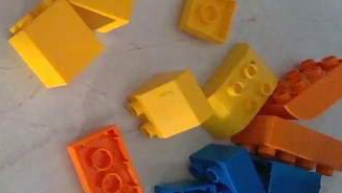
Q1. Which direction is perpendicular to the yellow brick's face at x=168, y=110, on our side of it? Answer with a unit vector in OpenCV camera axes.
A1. (-0.12, 0.34, -0.93)

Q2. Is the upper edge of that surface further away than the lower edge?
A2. Nope.

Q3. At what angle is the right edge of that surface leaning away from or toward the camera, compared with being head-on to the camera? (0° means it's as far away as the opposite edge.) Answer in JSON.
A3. {"direction": "toward", "degrees": 8}

